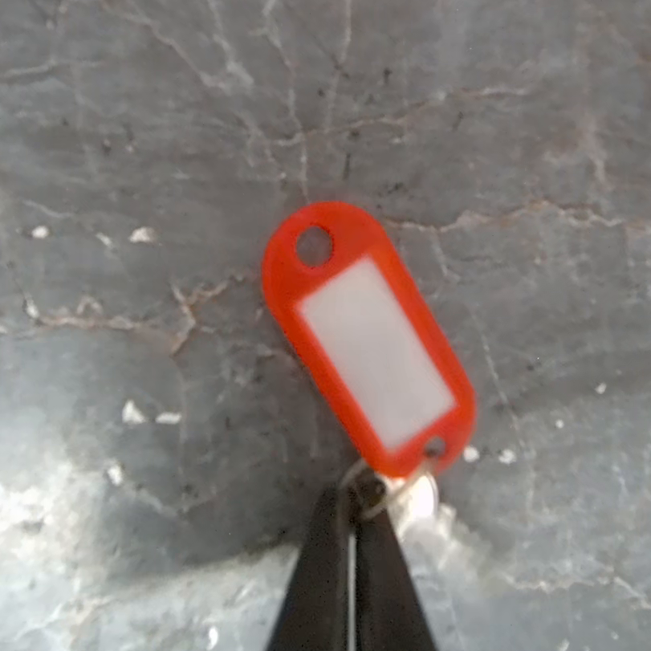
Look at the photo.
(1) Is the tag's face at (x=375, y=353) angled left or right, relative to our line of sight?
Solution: Right.
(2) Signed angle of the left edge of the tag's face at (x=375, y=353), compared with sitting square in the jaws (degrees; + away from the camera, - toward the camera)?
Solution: -10
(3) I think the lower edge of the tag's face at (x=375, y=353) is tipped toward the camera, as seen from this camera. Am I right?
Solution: No.
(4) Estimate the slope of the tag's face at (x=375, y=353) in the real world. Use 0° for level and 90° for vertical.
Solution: 3°.
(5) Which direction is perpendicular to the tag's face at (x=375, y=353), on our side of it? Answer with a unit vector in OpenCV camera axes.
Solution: (0.13, 0.32, -0.94)
